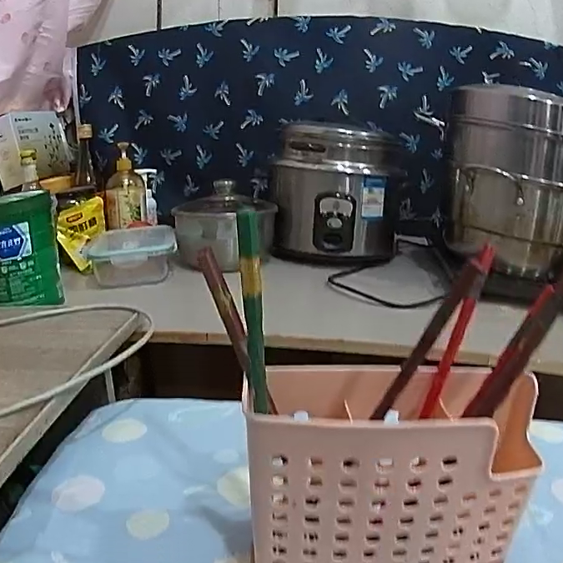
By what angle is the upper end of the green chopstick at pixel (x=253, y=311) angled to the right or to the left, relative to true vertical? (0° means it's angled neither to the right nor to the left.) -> to the left by 2 deg
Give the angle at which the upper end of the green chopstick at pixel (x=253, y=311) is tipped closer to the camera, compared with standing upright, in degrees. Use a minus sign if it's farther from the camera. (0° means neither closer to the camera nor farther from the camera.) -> 7
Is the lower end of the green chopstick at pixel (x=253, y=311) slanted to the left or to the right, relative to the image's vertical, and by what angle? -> to the right by 4 deg
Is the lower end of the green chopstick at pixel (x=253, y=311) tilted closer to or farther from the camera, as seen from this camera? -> farther from the camera
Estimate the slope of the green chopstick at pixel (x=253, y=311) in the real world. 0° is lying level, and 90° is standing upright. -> 82 deg
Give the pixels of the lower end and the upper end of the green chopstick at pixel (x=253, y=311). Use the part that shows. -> (x=260, y=413) and (x=247, y=209)
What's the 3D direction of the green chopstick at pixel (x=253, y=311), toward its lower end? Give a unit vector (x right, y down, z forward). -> [0.03, 0.91, 0.41]
